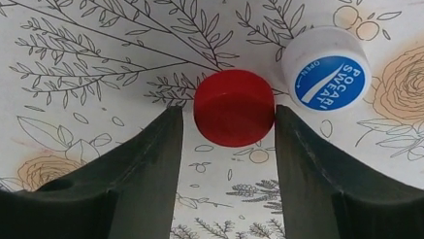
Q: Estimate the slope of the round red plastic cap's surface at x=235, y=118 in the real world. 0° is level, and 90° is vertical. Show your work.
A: Normal (right, down, forward): [0.02, 0.53, -0.85]
Up: [-0.03, 0.69, -0.72]
Result: 12°
